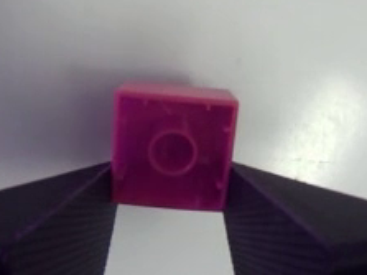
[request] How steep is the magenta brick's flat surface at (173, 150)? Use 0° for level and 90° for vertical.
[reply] 5 degrees
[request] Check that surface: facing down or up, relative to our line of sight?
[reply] down
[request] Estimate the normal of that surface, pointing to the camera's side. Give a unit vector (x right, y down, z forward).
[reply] [0.01, 0.30, -0.95]
